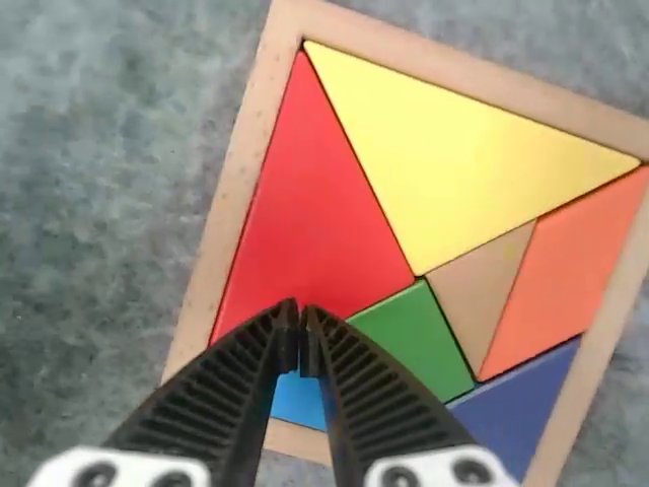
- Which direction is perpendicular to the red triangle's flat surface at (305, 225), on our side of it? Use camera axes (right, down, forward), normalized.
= x=-0.01, y=0.16, z=-0.99
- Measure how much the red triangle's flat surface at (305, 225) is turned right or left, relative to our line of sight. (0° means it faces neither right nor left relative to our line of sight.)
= Left by 3 deg.
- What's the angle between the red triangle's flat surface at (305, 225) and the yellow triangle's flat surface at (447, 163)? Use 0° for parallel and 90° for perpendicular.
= 3 deg.
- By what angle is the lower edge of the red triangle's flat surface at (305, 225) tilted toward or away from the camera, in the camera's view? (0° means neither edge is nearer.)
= Away from the camera by 7 deg.
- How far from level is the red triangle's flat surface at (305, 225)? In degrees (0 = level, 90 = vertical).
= 3 deg.
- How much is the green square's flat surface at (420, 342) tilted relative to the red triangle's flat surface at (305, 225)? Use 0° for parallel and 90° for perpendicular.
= 1 deg.
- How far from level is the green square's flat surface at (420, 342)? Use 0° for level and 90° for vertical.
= 3 deg.
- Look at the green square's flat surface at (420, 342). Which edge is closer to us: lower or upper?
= The upper edge.
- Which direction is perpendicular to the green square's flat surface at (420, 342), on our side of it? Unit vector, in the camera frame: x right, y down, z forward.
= x=0.01, y=0.16, z=-0.99
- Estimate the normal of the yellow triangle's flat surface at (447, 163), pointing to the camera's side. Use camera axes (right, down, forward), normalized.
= x=0.04, y=0.13, z=-0.99
